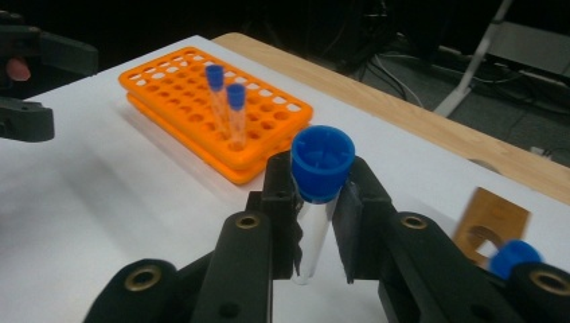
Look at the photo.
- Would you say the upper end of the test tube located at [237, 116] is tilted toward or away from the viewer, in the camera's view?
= Toward the viewer
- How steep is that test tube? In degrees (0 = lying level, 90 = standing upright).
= 85°
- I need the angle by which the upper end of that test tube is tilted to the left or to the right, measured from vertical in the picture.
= 3° to the left
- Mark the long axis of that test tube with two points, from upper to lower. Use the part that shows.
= [235, 84] and [238, 148]
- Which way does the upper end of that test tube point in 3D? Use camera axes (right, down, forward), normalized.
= (0.08, -0.64, -0.77)
